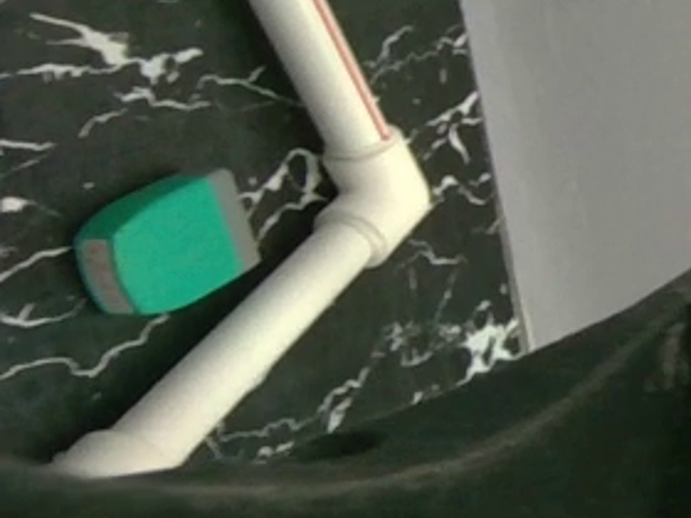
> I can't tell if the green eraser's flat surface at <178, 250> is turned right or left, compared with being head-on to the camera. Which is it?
right
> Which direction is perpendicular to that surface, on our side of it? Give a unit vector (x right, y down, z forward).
[0.73, 0.04, -0.68]
